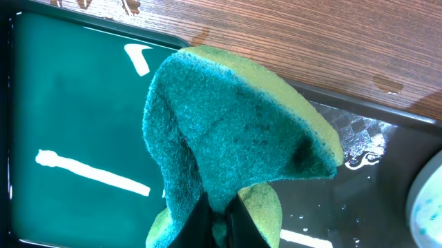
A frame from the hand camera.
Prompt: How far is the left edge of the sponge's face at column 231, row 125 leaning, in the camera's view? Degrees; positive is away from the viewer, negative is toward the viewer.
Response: 12

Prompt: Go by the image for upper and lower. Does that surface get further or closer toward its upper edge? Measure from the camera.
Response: closer

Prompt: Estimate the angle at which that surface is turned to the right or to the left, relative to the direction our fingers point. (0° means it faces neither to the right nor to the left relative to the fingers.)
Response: 14° to the left

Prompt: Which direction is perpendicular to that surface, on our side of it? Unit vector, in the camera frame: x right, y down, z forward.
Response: (-0.25, 0.27, -0.93)

